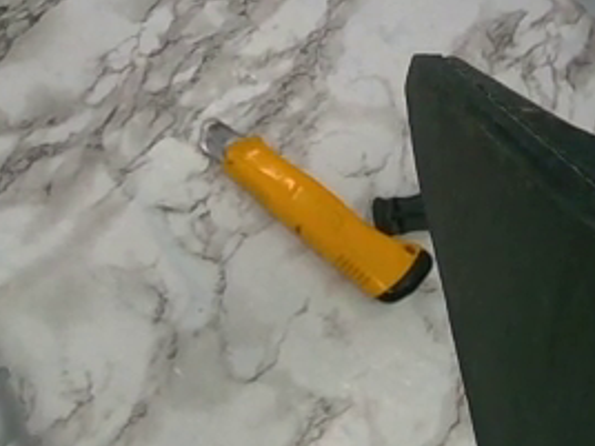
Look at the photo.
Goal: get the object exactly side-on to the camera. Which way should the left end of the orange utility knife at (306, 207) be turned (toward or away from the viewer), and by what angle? turn it 4 degrees away from the viewer
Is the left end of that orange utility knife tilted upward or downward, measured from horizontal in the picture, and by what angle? 39 degrees up
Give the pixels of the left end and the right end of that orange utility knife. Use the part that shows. (206, 125) and (413, 295)
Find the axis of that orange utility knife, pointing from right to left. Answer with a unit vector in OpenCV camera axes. [-0.78, -0.62, -0.08]
